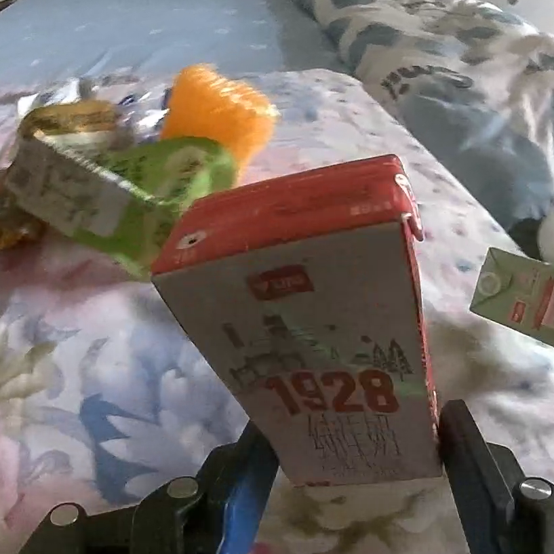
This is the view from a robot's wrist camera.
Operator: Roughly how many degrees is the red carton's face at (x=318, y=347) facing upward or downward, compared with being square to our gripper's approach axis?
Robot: Down by 24°.
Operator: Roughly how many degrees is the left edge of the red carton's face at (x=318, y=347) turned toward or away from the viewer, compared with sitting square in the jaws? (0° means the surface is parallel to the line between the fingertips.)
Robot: 0°.
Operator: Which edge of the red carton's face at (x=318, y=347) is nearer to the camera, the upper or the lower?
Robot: Upper.
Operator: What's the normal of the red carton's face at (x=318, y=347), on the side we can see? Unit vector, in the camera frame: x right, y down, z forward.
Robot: [-0.14, 0.59, -0.80]
